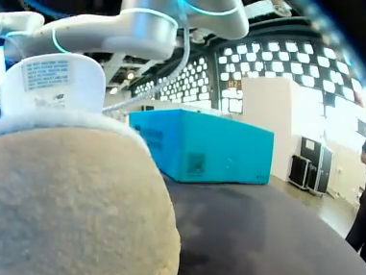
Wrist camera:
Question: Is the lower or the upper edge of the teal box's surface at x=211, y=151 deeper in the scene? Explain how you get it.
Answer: Normal (right, down, forward): x=0.50, y=0.12, z=-0.86
Result: Lower

